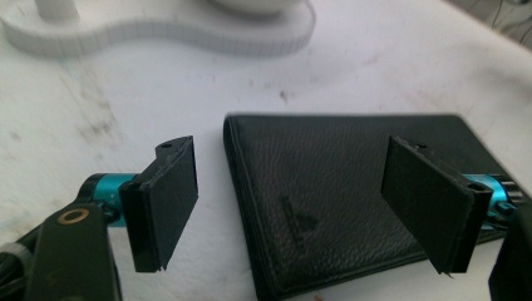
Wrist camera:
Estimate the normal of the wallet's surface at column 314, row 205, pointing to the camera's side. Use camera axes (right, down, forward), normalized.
[0.27, -0.57, -0.78]
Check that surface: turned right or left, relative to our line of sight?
Right.
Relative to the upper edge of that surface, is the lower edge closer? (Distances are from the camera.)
Yes.
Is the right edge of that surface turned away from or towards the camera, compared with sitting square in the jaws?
Away from the camera.
